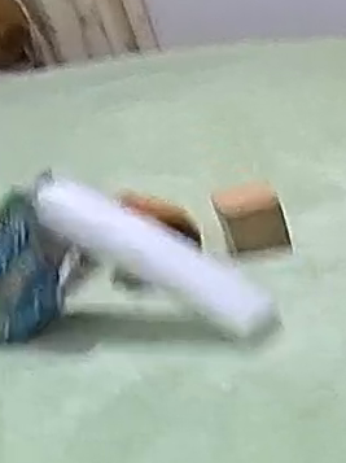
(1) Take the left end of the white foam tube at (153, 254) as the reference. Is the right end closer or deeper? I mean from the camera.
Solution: Closer
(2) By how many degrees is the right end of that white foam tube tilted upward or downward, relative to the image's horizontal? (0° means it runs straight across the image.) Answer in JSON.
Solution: {"direction": "down", "degrees": 30}
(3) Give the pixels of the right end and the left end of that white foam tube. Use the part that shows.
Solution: (268, 326) and (34, 191)
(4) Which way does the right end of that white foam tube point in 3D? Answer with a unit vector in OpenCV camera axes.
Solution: (0.83, 0.48, -0.28)
